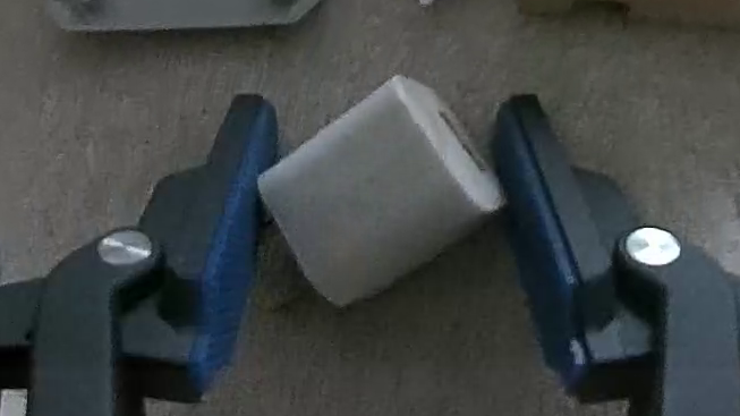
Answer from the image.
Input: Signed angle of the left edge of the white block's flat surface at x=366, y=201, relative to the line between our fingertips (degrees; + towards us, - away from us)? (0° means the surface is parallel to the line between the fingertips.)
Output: -17
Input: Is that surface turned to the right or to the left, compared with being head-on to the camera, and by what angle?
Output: To the left by 18°
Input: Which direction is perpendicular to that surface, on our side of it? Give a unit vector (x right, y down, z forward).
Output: x=-0.29, y=0.18, z=-0.94
